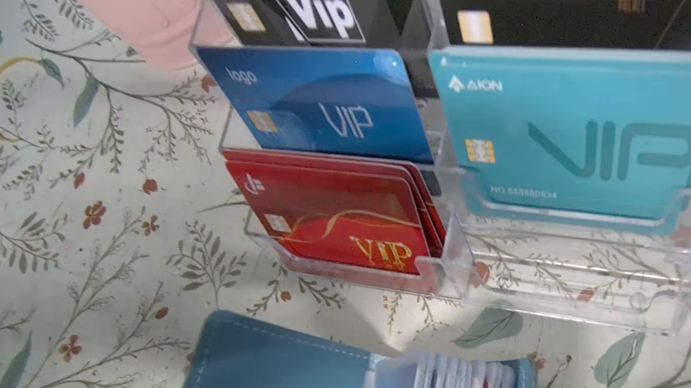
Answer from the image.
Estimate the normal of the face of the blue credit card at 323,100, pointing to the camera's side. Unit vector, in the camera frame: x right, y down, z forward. (-0.49, 0.64, -0.59)
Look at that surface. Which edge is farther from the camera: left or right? the left edge
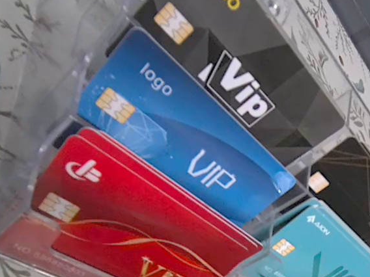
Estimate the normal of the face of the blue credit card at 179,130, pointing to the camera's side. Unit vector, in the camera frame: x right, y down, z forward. (0.06, 0.62, -0.79)
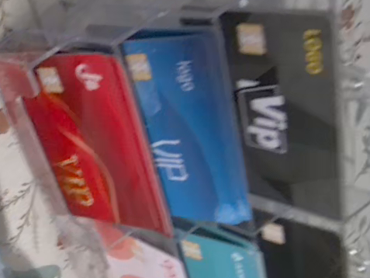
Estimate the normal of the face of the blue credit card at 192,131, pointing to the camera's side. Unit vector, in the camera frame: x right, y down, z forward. (-0.30, 0.64, -0.71)
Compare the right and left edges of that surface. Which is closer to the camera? the right edge
